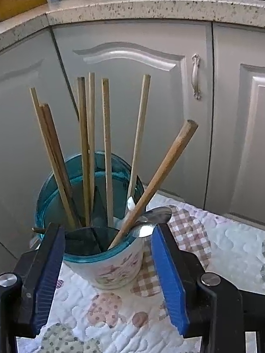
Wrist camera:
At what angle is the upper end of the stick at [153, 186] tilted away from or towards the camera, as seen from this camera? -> Towards by 42°
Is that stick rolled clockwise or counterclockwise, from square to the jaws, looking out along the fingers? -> Clockwise
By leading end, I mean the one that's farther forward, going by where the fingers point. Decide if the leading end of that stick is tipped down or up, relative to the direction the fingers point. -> Down
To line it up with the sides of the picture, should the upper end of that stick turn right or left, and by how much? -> Turn it left by 33°
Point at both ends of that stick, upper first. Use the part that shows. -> [193, 121] and [110, 249]
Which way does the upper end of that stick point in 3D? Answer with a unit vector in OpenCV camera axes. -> (0.38, -0.68, -0.62)
